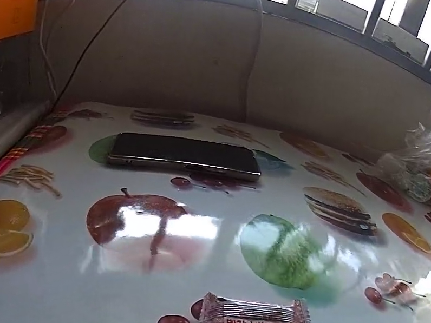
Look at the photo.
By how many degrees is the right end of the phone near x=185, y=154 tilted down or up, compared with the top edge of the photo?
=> down by 7 degrees
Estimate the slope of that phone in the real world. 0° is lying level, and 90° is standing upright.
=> 1 degree
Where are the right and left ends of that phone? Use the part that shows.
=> x=261, y=167 and x=108, y=147
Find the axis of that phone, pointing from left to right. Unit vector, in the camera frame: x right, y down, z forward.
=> x=0.98, y=0.16, z=0.12
